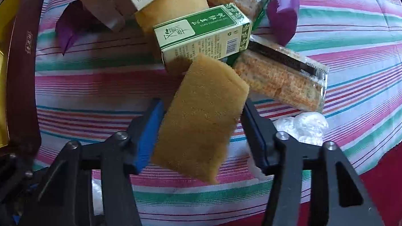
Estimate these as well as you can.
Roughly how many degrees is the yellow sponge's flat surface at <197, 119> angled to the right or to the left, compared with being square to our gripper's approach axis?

5° to the left.

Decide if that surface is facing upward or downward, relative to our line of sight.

Downward.

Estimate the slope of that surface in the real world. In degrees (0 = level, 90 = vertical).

11°.

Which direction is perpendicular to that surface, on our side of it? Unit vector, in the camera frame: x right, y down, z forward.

x=-0.08, y=0.13, z=-0.99

